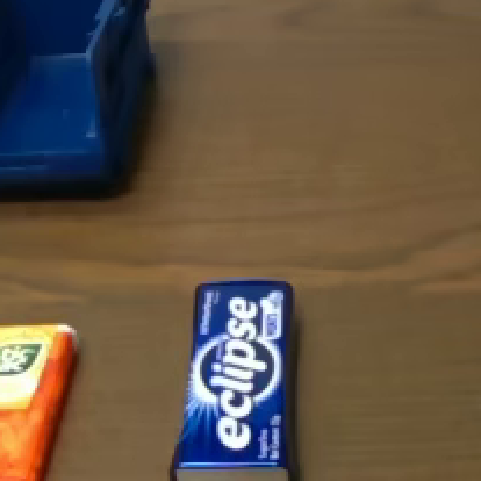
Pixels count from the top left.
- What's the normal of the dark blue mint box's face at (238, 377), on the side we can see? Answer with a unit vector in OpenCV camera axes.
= (-0.06, -0.71, -0.70)
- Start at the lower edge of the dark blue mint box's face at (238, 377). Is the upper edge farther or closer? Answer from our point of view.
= Farther.
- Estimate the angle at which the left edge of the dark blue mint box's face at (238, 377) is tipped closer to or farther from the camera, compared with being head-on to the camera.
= 5° farther from the camera.
